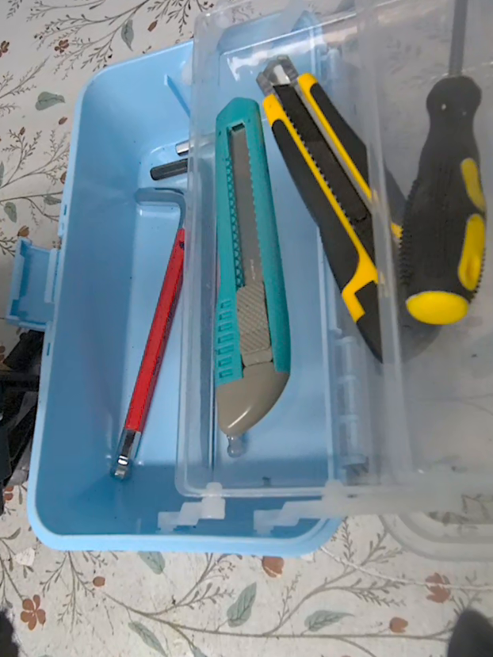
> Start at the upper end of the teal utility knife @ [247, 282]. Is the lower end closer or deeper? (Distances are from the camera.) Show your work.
Ends: lower [254, 455]; upper [240, 98]
Axis, upper to lower (right, down, forward): x=0.04, y=0.91, z=-0.40
Result: Closer
